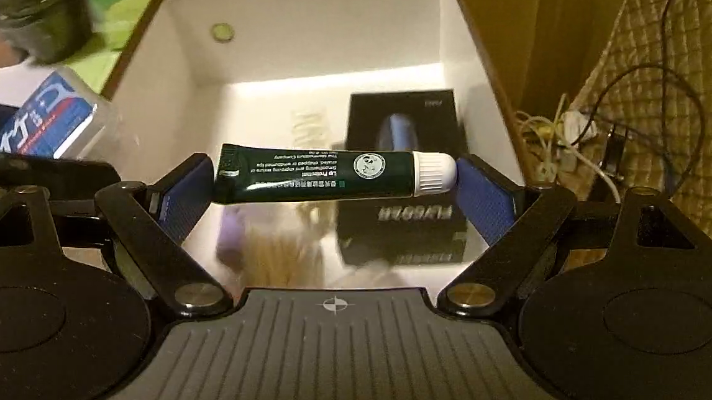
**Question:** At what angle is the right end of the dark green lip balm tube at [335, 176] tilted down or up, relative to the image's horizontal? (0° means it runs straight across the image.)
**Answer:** 0°

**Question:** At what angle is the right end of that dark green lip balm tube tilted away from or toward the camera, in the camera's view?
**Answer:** 2° toward the camera

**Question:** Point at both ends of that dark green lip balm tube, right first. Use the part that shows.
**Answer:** [458, 172] and [212, 174]

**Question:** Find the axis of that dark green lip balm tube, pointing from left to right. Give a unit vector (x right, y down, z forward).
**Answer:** x=1.00, y=-0.01, z=0.00

